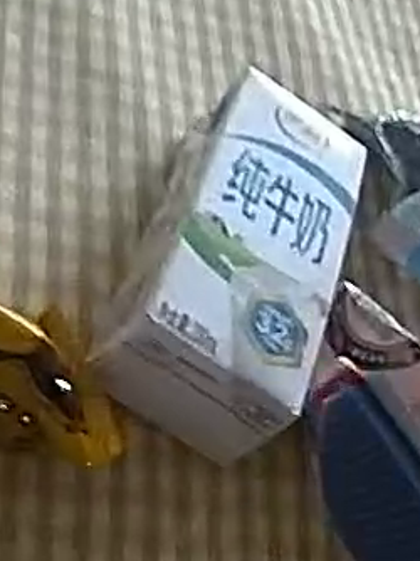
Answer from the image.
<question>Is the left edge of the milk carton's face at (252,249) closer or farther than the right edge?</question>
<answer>Closer.</answer>
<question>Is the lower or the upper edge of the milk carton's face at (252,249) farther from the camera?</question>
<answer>Upper.</answer>
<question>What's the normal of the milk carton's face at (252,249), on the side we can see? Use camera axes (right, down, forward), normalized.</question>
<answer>(0.54, -0.44, -0.71)</answer>
